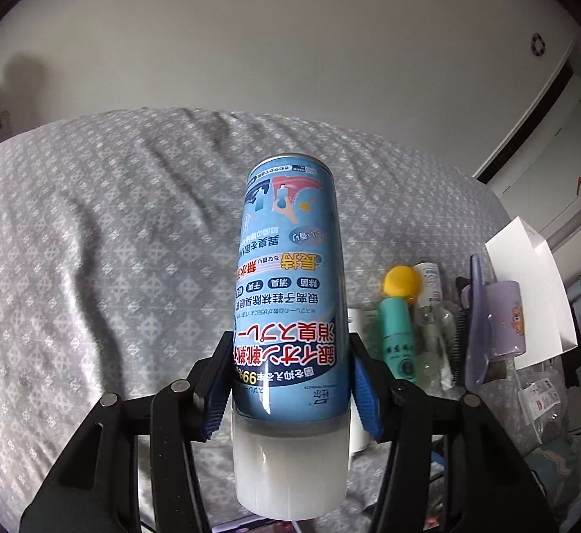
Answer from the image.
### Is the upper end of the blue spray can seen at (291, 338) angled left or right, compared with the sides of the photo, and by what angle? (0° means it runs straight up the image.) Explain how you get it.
Ends: upper (291, 153); lower (290, 519)
Result: 0 degrees.

